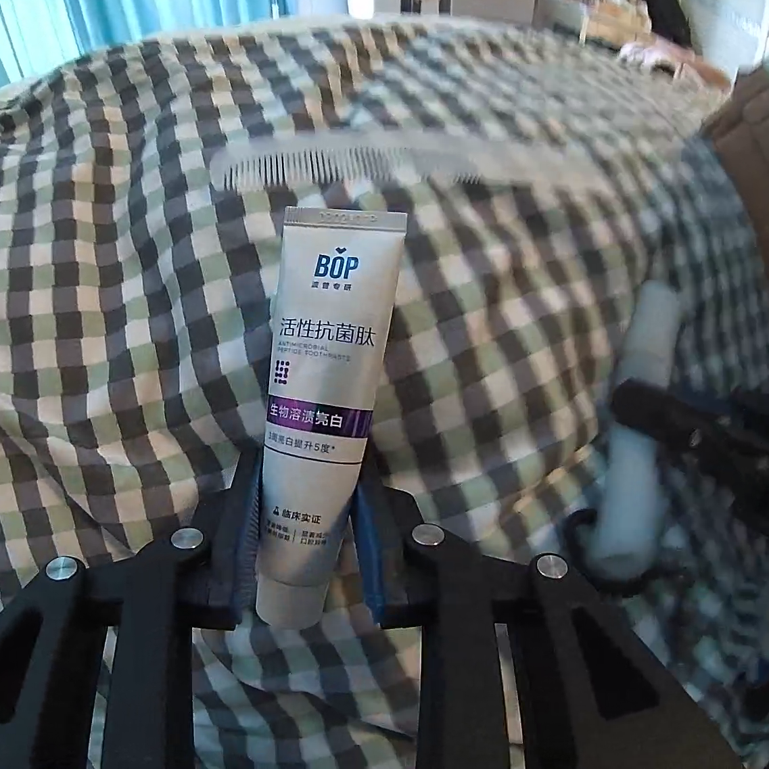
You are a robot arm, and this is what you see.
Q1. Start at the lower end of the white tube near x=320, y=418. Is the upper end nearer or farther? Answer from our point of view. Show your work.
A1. Ends: upper x=347, y=205; lower x=288, y=628
Axis, lower to upper (right, down, forward): x=0.15, y=-0.98, z=-0.15
Result: Nearer.

